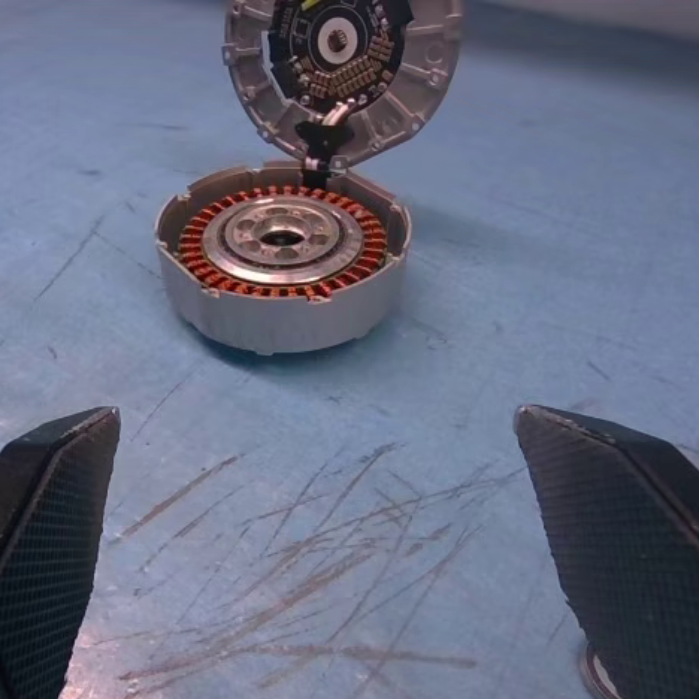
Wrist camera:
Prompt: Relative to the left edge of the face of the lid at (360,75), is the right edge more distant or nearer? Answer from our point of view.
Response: Nearer.

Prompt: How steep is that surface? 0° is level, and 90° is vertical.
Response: 72°.

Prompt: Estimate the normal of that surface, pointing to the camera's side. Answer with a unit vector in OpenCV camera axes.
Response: [-0.26, 0.41, -0.87]

